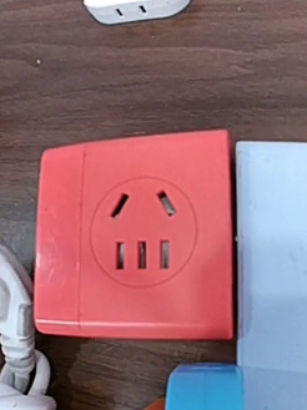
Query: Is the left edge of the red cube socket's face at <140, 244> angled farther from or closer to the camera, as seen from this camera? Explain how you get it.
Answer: Normal (right, down, forward): [-0.27, -0.24, -0.93]
Result: Farther from the camera.
